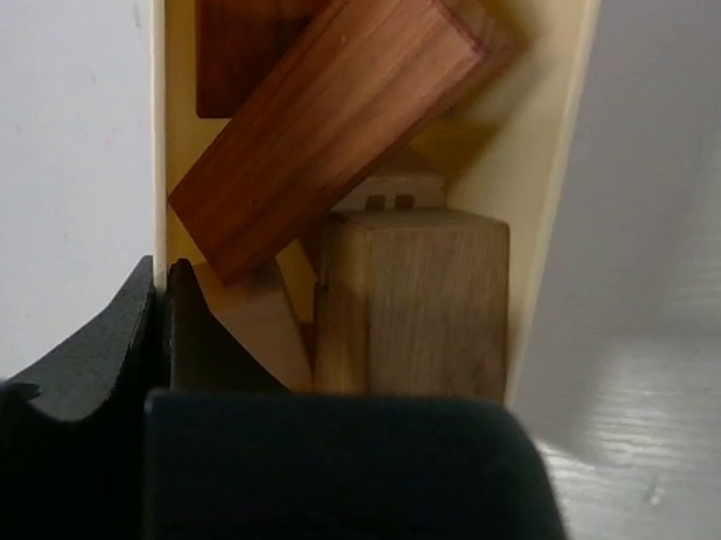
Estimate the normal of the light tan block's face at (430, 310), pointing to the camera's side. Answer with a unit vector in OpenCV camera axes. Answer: [0.34, 0.22, -0.91]
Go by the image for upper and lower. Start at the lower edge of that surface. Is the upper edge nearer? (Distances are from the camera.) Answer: Yes.
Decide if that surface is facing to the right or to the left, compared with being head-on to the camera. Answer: Right.
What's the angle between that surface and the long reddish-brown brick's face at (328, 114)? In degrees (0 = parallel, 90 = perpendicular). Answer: 50 degrees.
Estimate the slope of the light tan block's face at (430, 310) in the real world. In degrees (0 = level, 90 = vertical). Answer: 53 degrees.
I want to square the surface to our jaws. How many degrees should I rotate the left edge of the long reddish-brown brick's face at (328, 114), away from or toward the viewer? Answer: Turn it 43 degrees toward the viewer.
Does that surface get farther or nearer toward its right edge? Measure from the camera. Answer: Nearer.
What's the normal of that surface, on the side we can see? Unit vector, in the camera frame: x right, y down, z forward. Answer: [-0.49, 0.21, -0.84]
